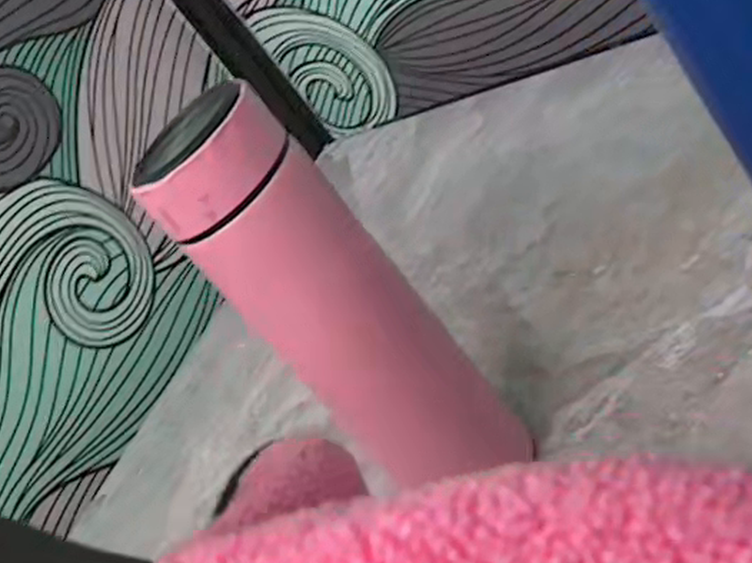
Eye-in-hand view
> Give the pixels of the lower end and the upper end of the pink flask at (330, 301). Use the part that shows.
(493, 495) and (176, 116)
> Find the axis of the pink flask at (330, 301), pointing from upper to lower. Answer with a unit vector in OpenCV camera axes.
x=0.58, y=0.68, z=0.45
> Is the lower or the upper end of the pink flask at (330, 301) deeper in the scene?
Lower.
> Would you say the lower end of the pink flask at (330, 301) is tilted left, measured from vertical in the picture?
No.
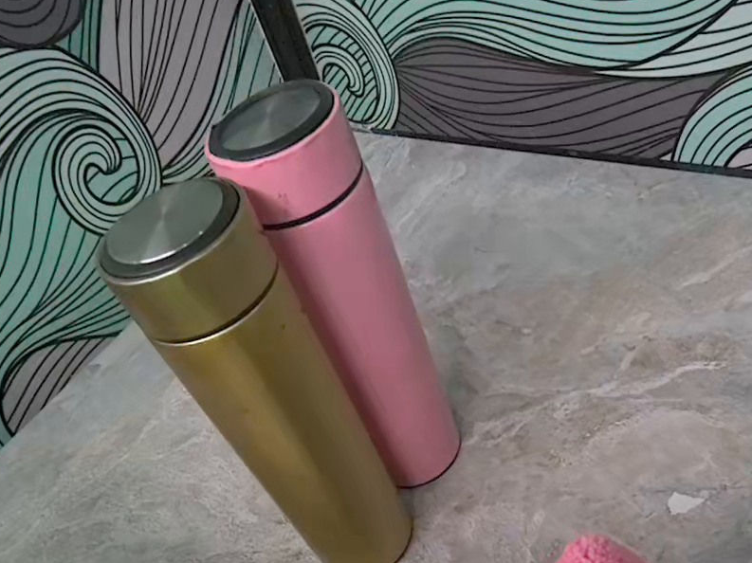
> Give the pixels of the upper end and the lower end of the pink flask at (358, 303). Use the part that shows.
(264, 91) and (437, 477)
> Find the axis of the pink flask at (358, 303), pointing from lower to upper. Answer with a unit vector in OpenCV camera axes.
x=-0.34, y=-0.76, z=-0.56
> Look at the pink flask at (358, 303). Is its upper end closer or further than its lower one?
Closer.
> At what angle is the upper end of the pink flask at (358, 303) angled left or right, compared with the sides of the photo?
24 deg left.
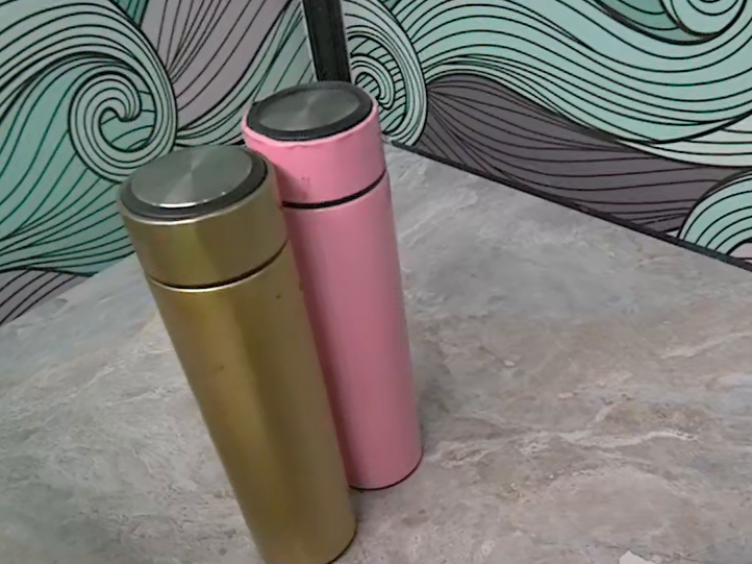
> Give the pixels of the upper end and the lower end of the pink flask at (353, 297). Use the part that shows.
(314, 83) and (387, 486)
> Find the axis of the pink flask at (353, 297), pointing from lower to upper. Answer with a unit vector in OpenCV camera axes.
x=-0.13, y=-0.82, z=-0.55
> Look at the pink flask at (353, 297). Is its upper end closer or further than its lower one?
Closer.
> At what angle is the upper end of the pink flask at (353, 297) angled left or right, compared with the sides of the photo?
10 deg left.
